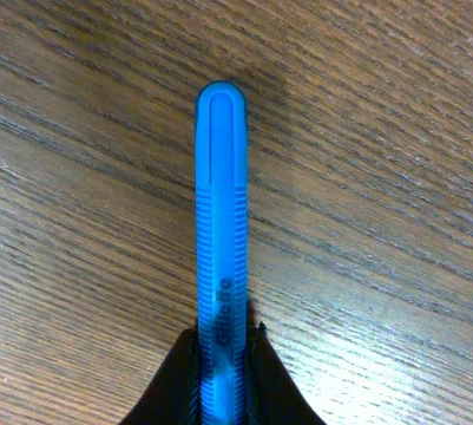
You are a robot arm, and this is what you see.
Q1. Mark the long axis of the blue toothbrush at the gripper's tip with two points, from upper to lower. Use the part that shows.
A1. (x=218, y=82) and (x=224, y=424)

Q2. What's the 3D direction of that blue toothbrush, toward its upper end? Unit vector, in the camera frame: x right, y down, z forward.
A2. [-0.01, -0.99, -0.16]

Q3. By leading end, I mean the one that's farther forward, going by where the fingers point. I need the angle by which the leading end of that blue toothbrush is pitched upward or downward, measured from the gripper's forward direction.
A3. Upward by 73 degrees

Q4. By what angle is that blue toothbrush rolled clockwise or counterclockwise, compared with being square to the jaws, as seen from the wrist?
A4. Counterclockwise by 2 degrees

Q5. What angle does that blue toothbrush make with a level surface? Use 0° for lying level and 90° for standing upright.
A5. 6 degrees

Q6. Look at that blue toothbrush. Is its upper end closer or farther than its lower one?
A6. Closer

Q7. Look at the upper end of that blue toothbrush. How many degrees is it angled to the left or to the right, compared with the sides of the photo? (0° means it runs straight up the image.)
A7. To the left by 1 degree

